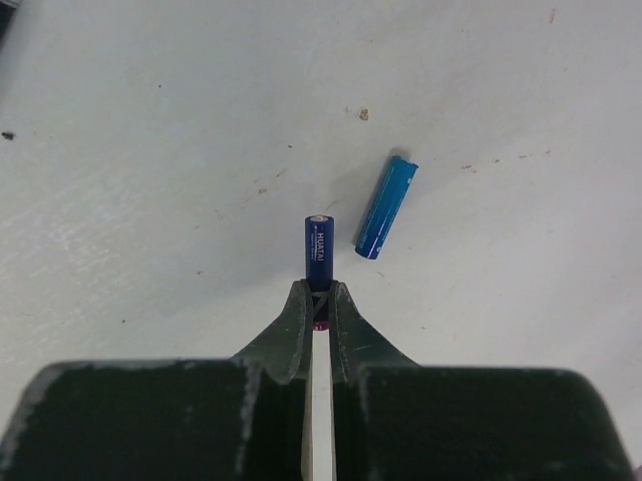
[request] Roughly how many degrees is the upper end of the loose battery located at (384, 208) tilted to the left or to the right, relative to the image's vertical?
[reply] right by 23 deg
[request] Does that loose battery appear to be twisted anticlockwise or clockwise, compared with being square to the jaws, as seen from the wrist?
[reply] clockwise
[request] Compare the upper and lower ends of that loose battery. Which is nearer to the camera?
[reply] upper
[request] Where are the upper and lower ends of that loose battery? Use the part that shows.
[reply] (406, 159) and (364, 257)
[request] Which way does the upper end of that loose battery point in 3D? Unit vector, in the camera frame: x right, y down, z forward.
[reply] x=0.34, y=-0.88, z=-0.33
